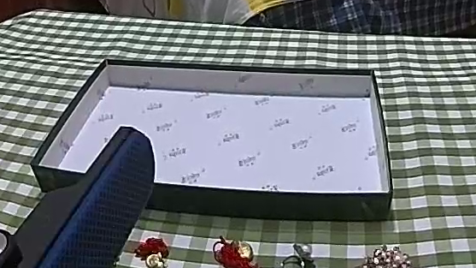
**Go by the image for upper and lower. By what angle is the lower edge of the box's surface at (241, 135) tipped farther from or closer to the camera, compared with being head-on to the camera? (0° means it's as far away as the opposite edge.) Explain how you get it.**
Normal (right, down, forward): (-0.06, -0.79, -0.60)
Result: Closer by 53°

